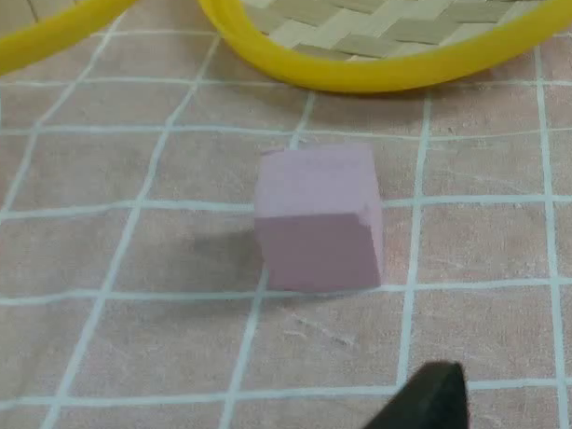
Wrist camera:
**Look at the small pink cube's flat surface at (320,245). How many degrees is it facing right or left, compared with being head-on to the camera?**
8° left

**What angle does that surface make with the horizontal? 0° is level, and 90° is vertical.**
90°

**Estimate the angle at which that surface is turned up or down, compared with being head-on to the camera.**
46° down

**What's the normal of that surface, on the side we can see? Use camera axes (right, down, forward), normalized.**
(-0.12, 0.69, -0.71)

